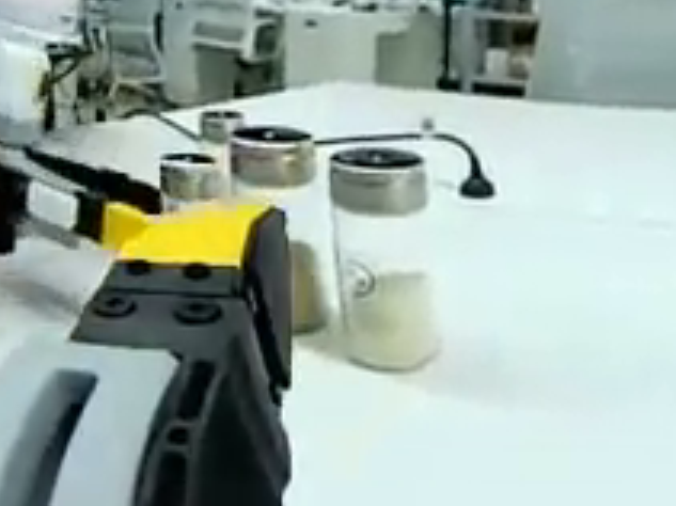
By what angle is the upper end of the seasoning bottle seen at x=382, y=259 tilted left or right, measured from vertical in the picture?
left by 5°
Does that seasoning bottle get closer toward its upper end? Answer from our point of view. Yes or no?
yes
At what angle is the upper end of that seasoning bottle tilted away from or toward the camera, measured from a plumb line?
0°
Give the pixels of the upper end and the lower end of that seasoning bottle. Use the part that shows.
x=376, y=147 and x=394, y=370
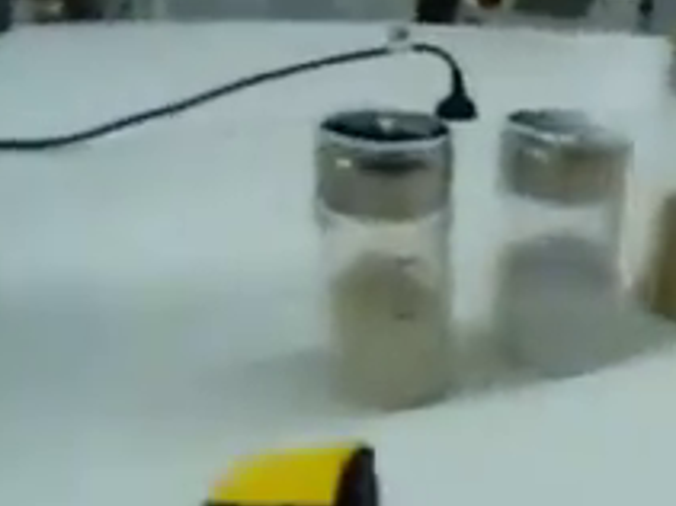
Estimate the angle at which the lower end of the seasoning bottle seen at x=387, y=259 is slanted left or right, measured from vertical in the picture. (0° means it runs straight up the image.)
right by 3°
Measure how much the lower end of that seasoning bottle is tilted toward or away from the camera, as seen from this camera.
away from the camera by 26°
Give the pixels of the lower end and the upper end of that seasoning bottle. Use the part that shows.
x=401, y=406 and x=384, y=110
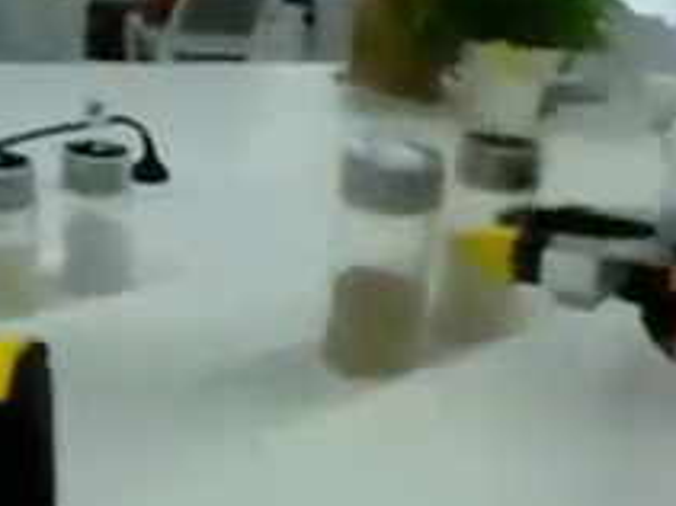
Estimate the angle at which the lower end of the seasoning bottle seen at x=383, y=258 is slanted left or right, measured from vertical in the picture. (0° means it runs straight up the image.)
left by 7°
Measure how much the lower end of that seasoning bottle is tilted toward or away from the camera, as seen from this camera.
away from the camera by 25°
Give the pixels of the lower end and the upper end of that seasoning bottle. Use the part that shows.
x=368, y=376 and x=397, y=139
